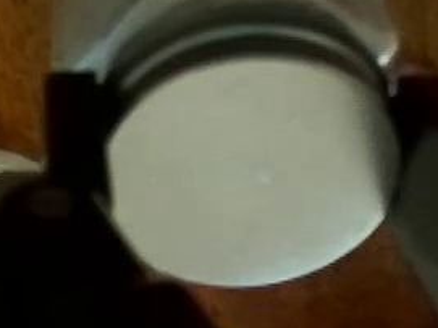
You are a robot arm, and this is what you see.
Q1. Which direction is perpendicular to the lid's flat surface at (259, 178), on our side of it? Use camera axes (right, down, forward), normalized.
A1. [0.15, 0.51, -0.85]

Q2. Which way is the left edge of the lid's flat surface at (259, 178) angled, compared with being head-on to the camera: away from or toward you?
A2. Toward.

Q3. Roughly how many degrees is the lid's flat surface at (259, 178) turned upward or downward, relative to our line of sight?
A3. 32° down.

